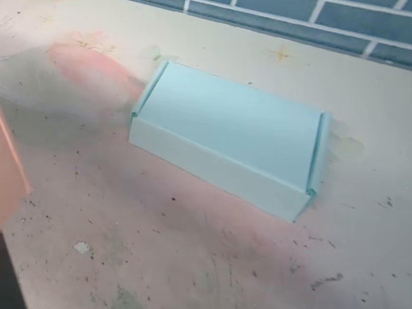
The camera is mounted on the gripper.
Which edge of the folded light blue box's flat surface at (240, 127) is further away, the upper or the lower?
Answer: The upper edge.
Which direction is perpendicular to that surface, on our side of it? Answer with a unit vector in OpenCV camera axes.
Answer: x=0.24, y=-0.58, z=-0.78
